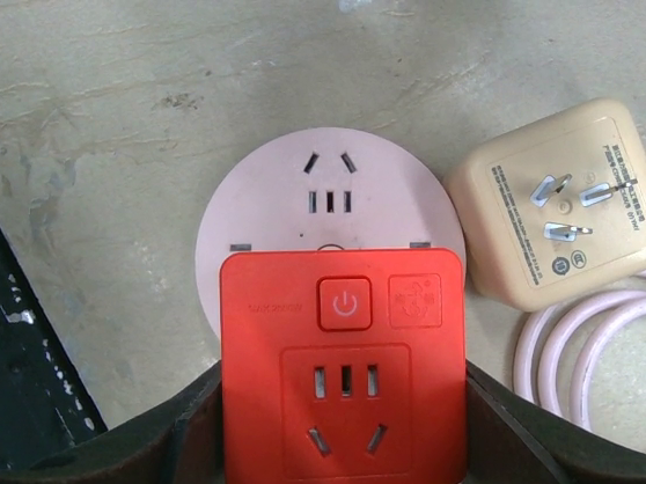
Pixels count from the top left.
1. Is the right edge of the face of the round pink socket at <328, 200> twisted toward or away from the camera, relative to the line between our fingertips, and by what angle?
1° away
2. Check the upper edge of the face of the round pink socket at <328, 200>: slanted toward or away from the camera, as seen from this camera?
away
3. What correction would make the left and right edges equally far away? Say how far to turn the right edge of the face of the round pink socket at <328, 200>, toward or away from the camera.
turn it 2° away from the camera
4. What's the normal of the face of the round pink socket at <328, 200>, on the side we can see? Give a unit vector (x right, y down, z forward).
(-0.04, -0.08, -1.00)
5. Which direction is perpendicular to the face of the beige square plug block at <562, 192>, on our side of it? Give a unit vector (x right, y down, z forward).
(-0.11, -0.04, -0.99)
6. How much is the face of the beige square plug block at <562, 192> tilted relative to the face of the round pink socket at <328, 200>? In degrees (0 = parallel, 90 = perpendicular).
5°
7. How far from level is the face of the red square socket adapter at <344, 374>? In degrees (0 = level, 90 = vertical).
10°
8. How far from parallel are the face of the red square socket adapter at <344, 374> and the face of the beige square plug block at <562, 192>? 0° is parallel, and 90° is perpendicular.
13°
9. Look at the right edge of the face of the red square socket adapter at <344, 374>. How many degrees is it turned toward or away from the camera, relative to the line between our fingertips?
2° away
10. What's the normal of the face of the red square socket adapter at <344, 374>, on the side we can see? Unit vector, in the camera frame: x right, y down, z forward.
(-0.03, -0.24, -0.97)
